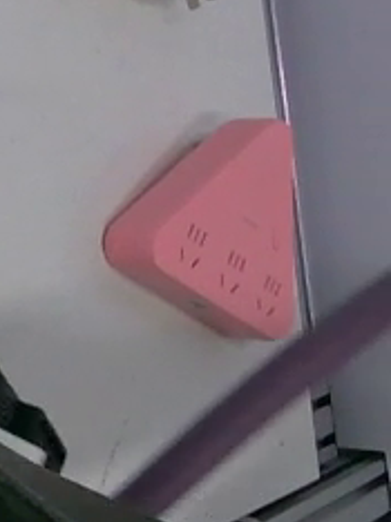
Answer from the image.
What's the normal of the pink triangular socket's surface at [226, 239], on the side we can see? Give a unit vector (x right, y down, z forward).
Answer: [0.83, 0.10, -0.55]
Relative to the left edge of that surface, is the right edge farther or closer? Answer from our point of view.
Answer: farther
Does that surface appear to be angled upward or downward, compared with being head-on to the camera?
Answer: down
